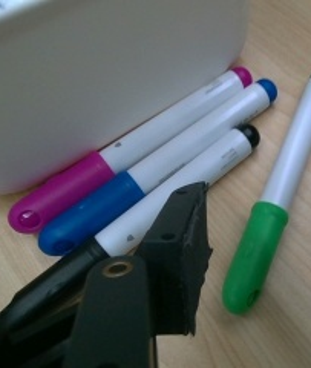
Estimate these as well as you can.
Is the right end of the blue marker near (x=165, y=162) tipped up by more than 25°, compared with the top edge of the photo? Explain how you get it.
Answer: Ends: right (x=273, y=84); left (x=42, y=250)
Result: Yes.
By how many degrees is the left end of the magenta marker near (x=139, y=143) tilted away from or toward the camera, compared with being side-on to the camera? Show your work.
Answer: Ends: left (x=11, y=225); right (x=249, y=72)
Axis, right to left (right, down, forward): (-0.81, 0.58, -0.09)
Result: Toward by 8°.
